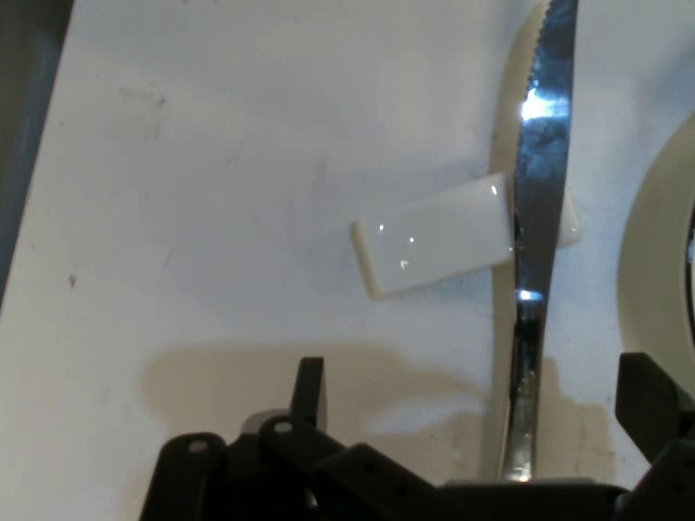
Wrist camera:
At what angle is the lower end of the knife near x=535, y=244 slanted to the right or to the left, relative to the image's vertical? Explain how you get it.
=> Ends: lower x=518, y=481; upper x=555, y=0
Result: 4 deg left
